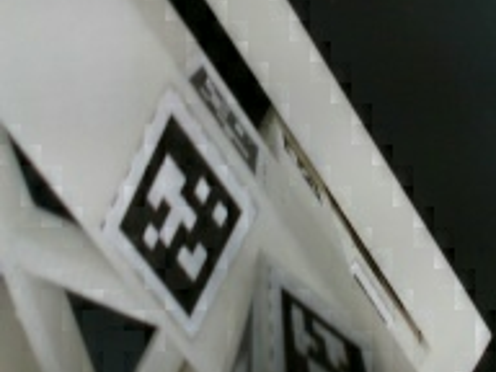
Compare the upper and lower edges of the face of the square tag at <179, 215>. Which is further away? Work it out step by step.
Normal (right, down, forward): x=-0.03, y=0.26, z=-0.96
Result: lower
